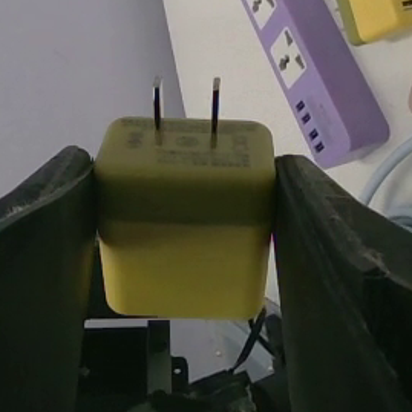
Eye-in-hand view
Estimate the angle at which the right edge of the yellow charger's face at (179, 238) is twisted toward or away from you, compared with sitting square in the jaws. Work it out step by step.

Normal (right, down, forward): x=-0.05, y=0.63, z=-0.77
Line between the fingertips: x=1.00, y=0.00, z=0.02
Result: Toward by 3 degrees

